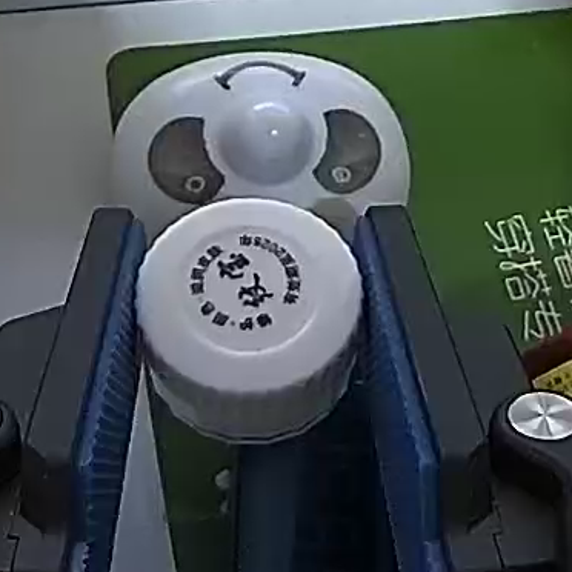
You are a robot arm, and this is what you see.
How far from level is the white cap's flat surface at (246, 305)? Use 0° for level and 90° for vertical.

8°

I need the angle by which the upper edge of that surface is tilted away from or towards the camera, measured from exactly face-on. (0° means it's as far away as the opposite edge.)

away from the camera by 19°

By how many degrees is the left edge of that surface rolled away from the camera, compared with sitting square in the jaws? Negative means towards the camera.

3

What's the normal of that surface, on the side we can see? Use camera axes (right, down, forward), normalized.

(0.01, -0.34, -0.94)

